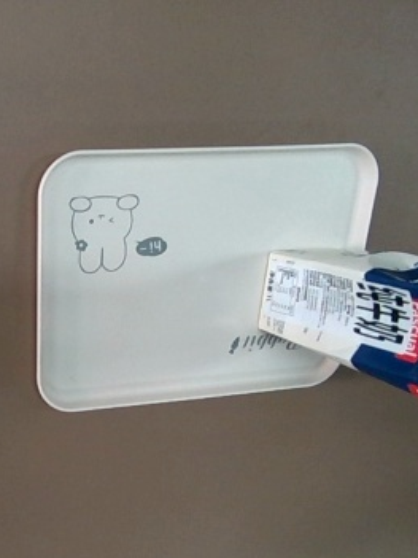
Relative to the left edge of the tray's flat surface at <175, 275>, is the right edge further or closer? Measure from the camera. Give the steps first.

Normal (right, down, forward): [0.52, 0.19, -0.84]
Result: further

